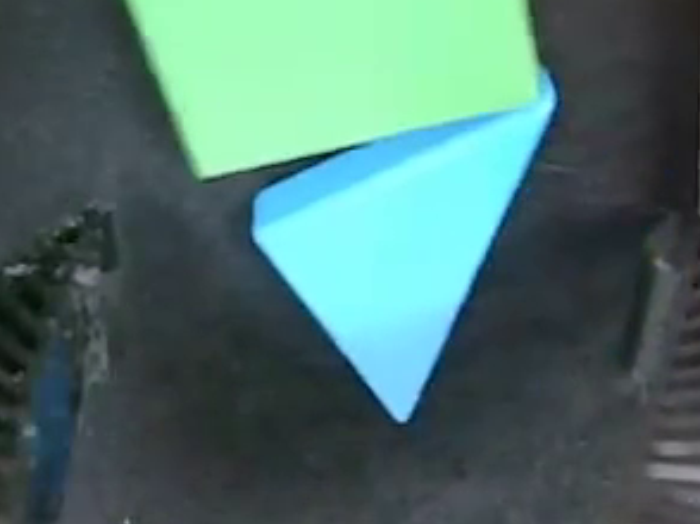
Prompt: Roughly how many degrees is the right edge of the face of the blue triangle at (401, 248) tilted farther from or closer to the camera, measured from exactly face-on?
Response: 6° farther from the camera.

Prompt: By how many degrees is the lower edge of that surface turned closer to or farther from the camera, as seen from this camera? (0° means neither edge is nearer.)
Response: 41° farther from the camera.

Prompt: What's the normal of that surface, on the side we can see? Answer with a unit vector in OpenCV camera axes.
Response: [0.04, 0.66, -0.75]

